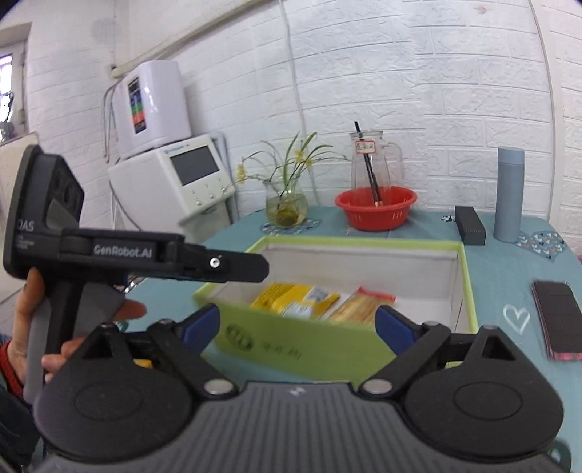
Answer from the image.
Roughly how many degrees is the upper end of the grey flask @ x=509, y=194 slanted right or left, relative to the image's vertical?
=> right by 3°
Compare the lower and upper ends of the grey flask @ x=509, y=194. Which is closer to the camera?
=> upper
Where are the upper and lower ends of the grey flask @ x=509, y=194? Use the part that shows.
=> x=509, y=147 and x=505, y=242
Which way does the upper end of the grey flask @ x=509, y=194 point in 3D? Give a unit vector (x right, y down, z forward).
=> (-0.18, -0.92, -0.34)
